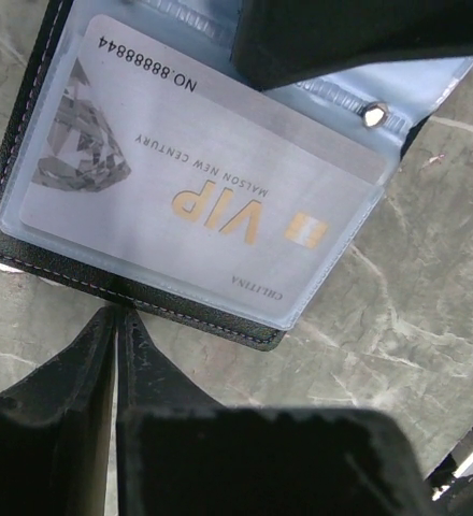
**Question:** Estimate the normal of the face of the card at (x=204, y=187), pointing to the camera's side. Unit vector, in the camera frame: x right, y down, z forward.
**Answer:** x=0.27, y=0.45, z=-0.85

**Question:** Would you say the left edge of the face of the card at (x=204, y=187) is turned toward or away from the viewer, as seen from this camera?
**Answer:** Toward the viewer.

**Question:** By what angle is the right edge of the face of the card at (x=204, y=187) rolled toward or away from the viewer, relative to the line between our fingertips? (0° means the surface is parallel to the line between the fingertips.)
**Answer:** 5 deg away from the viewer.

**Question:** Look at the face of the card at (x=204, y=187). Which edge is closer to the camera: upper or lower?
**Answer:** The upper edge.

